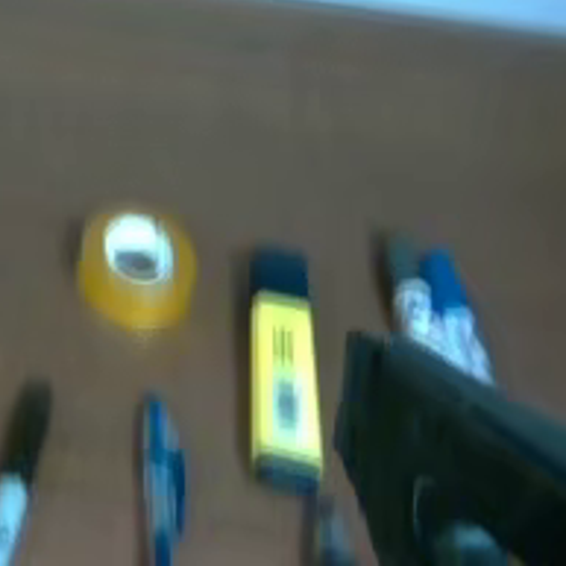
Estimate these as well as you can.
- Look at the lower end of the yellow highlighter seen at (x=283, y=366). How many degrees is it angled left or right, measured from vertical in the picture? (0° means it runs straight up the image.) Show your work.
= Ends: lower (x=290, y=490); upper (x=277, y=251)
Result: 3° right
